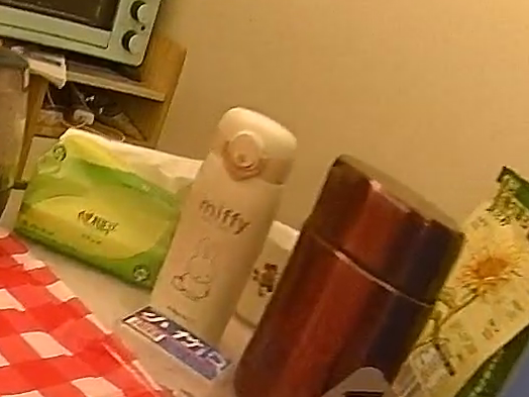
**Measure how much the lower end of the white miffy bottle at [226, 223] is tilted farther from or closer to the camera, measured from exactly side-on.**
15° farther

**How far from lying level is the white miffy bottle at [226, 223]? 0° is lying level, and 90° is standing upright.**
88°

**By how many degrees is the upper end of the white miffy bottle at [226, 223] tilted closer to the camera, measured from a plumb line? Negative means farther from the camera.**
0

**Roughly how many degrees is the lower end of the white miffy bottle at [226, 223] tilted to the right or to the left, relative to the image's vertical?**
21° left

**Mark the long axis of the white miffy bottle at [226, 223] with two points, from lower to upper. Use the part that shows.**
[183, 329] and [264, 116]

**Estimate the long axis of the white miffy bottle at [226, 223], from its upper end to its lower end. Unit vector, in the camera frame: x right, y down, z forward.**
[-0.39, 0.90, 0.21]

